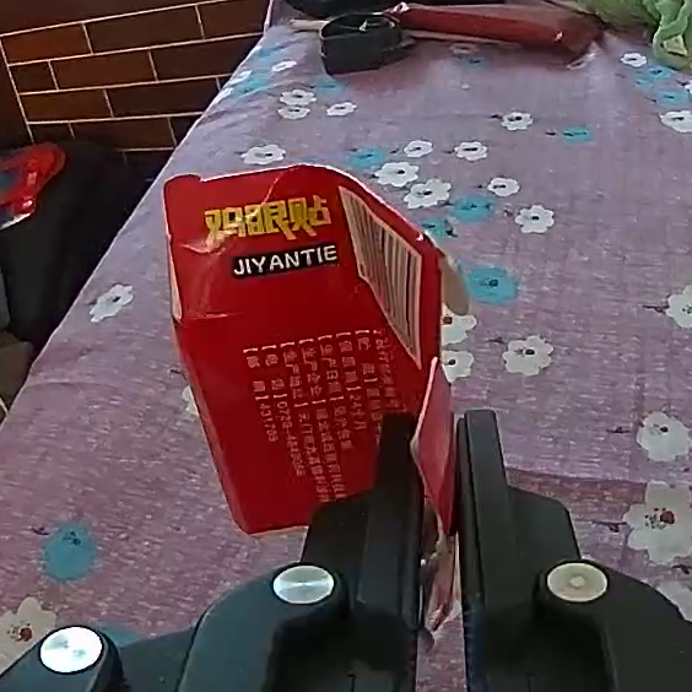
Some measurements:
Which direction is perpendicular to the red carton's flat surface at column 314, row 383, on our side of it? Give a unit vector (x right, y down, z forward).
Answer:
x=-0.09, y=0.36, z=-0.93
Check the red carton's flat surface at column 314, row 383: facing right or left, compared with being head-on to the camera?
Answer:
left
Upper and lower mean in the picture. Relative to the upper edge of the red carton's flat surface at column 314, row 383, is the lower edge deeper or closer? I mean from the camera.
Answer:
deeper
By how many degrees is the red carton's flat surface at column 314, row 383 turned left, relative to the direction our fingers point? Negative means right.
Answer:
-1
